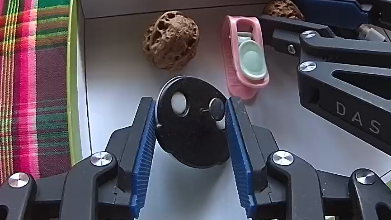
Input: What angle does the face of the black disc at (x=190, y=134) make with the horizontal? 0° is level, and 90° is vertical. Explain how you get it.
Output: Normal (right, down, forward): x=0.35, y=0.07, z=-0.93
Up: x=0.16, y=-0.37, z=-0.92
Result: 28°
